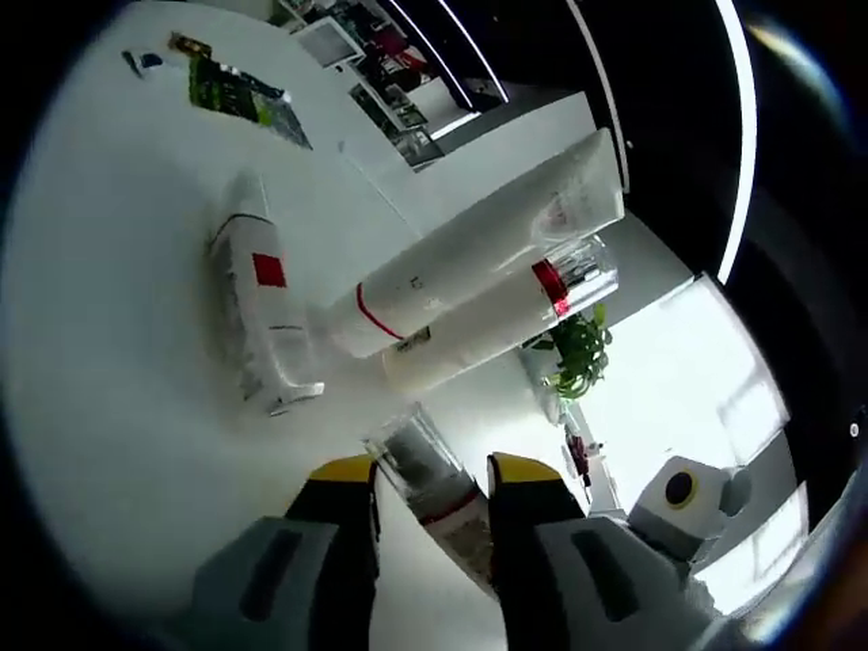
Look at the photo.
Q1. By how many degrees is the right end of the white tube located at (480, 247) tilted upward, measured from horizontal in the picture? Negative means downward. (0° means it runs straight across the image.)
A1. 32

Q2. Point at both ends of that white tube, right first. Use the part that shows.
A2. (628, 161) and (337, 343)

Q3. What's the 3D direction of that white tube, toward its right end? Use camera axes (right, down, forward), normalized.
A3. [0.82, -0.50, -0.30]

